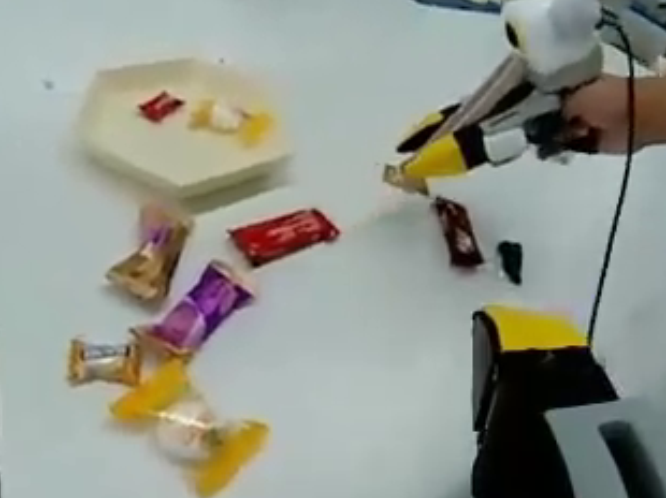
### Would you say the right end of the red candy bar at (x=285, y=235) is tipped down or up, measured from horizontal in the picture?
Up

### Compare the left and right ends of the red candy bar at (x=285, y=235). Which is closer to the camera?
Left

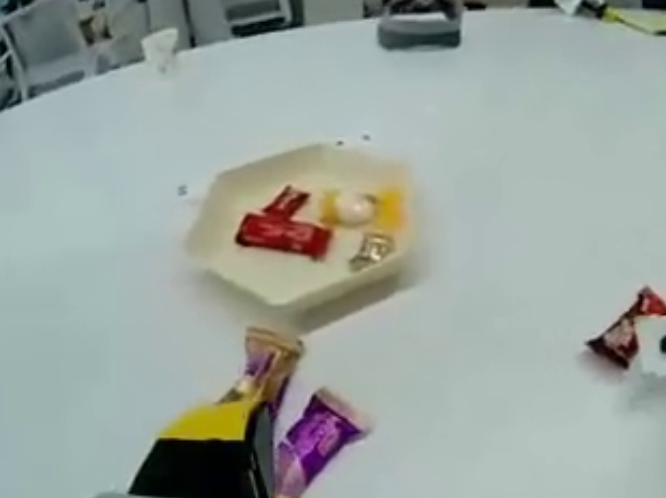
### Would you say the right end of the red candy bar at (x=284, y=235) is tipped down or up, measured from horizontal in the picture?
Down

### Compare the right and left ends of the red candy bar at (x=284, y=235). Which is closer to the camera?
Right

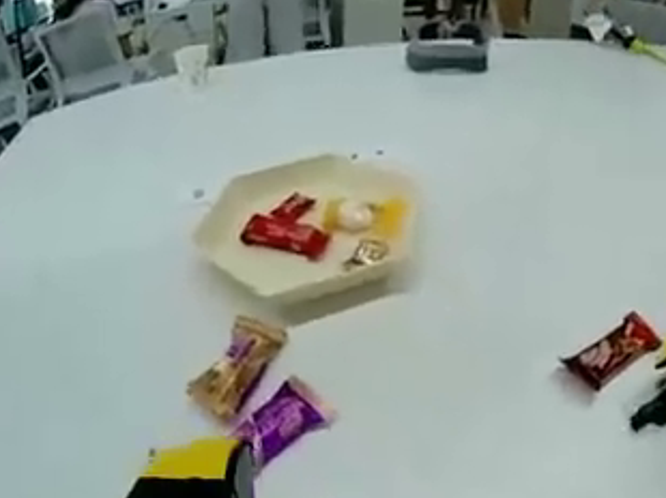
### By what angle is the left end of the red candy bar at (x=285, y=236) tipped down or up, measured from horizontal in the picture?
Up by 13 degrees

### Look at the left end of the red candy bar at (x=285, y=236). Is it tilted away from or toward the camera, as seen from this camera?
Away

